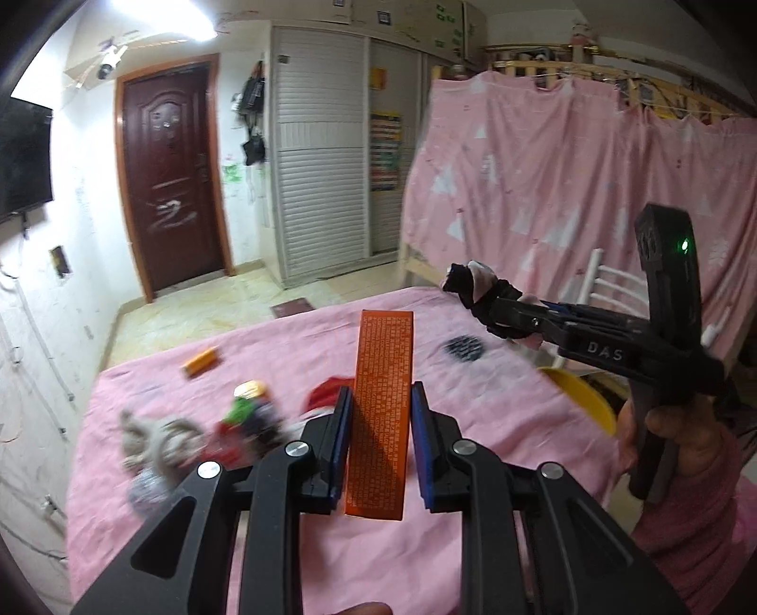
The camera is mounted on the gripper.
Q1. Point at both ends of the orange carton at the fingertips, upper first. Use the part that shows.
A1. (390,309) and (370,519)

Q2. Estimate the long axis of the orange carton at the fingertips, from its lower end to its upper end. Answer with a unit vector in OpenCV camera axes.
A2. (0.10, -0.80, 0.59)

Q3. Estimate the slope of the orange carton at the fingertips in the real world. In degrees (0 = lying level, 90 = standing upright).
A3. 24°.

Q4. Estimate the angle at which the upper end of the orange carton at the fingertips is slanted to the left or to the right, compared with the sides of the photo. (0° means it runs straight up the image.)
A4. 6° right.

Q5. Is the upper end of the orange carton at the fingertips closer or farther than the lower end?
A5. Farther.

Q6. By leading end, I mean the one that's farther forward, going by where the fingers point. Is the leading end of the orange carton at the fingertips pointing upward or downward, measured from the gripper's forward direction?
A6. Up.

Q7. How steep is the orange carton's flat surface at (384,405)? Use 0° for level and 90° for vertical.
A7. 25°.

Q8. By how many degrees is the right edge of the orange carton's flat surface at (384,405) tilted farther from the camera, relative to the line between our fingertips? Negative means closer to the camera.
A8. -7

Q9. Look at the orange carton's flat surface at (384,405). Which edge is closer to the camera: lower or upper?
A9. Lower.

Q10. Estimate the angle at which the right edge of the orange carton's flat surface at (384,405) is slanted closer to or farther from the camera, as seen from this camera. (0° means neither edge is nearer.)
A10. 6° closer.

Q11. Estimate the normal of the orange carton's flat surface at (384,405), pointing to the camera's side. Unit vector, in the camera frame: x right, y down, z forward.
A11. (-0.12, -0.59, -0.80)

